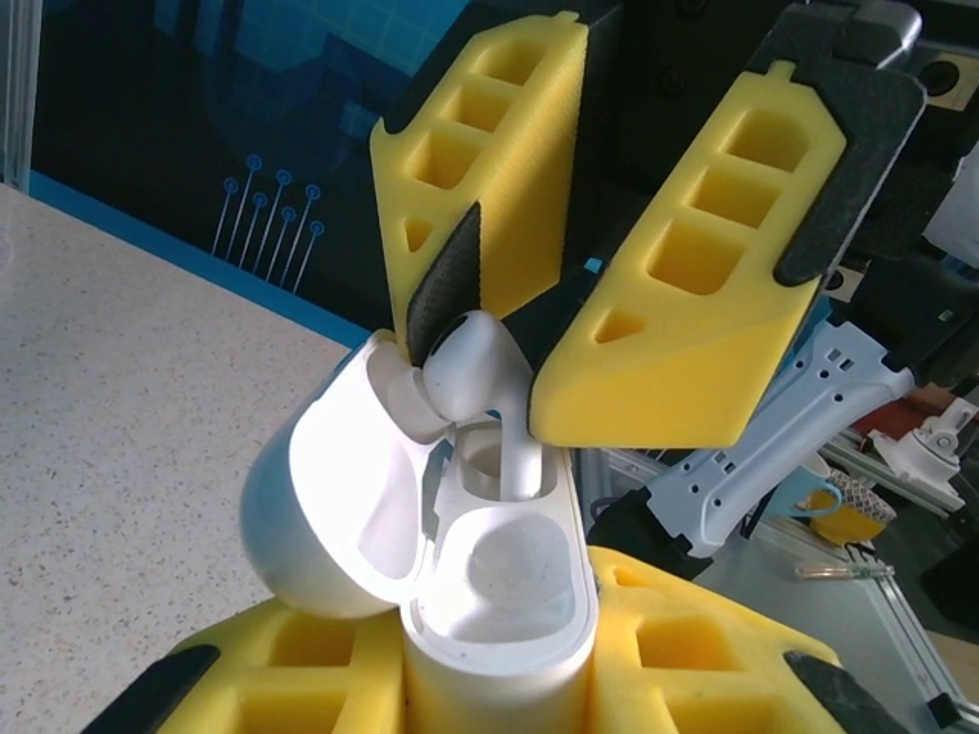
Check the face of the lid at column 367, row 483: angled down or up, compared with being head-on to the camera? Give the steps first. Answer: Normal (right, down, forward): (0.83, -0.53, -0.20)
Result: Up.
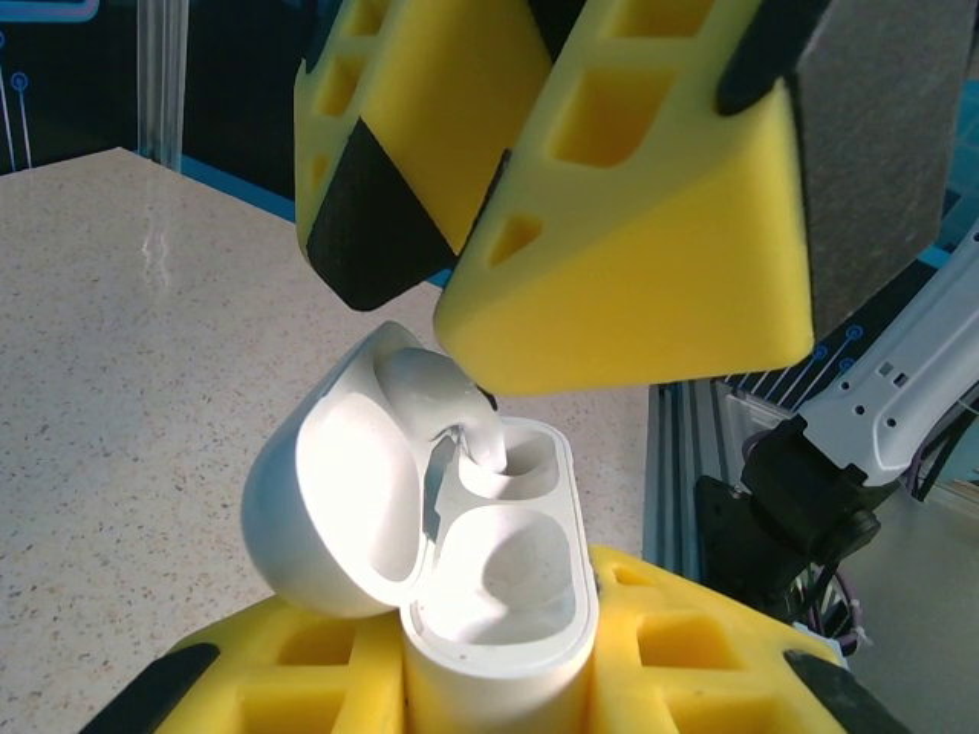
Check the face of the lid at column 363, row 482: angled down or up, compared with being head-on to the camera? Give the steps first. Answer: Normal (right, down, forward): (0.84, -0.40, -0.36)
Result: Up.
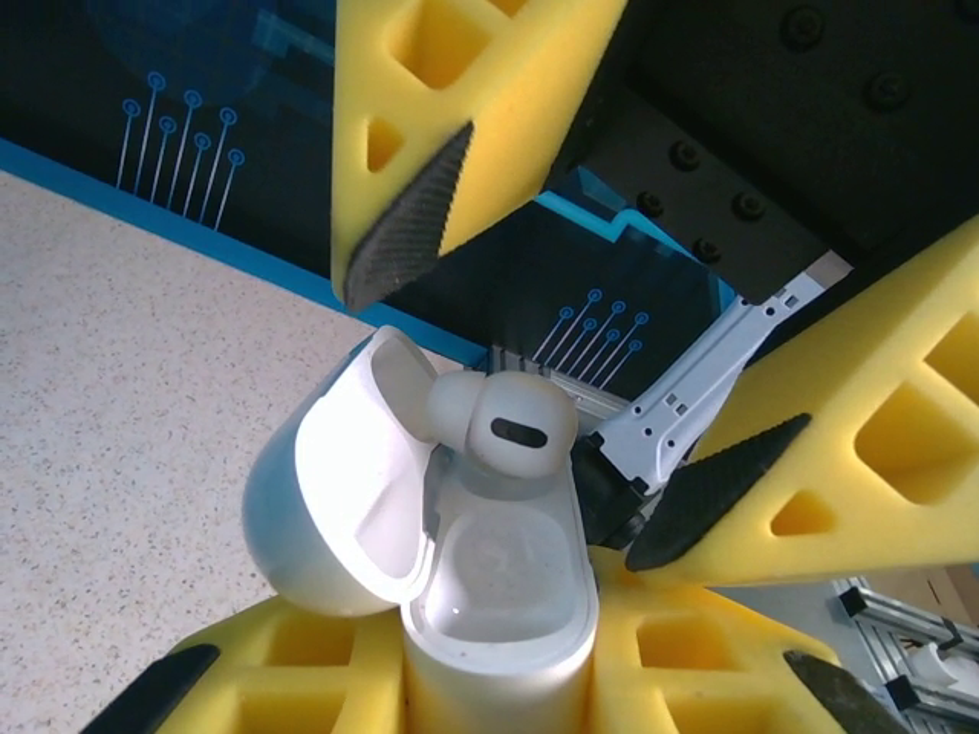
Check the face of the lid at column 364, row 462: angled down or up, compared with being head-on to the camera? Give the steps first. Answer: Normal (right, down, forward): (0.79, -0.42, -0.45)
Result: Up.
